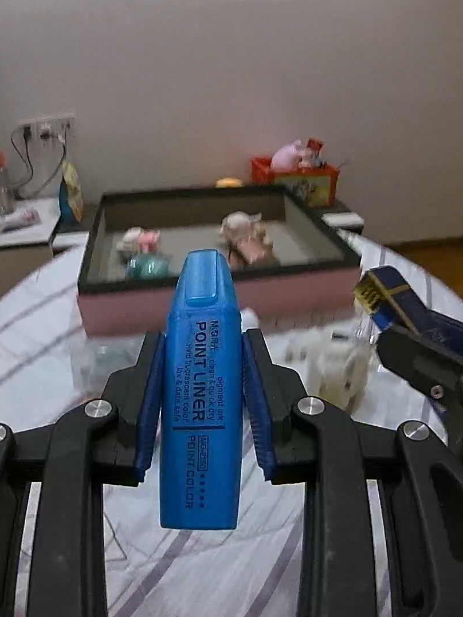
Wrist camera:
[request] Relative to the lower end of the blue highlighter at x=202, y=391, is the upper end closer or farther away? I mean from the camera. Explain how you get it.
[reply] Ends: upper x=206, y=249; lower x=197, y=530
Axis, lower to upper (right, down, forward): [-0.02, -0.87, 0.49]
Result: farther away
